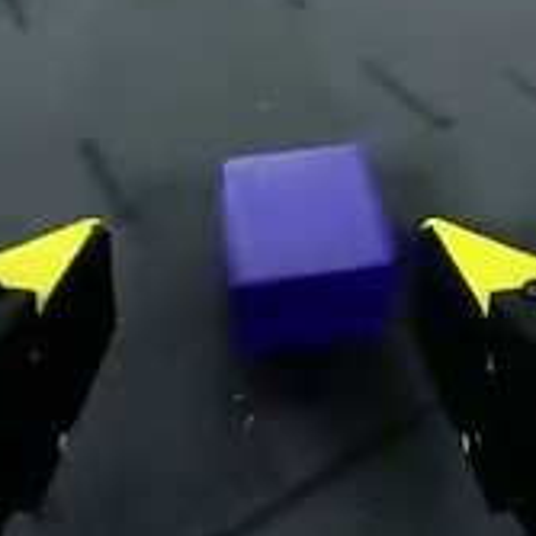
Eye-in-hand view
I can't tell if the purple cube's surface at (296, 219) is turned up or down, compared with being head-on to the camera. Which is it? up
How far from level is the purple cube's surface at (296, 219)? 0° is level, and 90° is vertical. 1 degree
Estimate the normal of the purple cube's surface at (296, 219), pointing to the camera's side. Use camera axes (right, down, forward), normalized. x=-0.02, y=-0.52, z=-0.86
